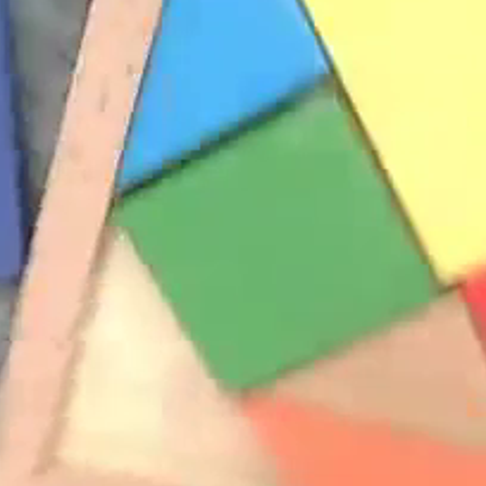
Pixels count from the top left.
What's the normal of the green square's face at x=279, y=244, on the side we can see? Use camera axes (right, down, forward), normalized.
x=0.05, y=0.32, z=-0.95
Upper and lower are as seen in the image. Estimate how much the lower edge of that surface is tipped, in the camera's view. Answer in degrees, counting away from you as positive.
19
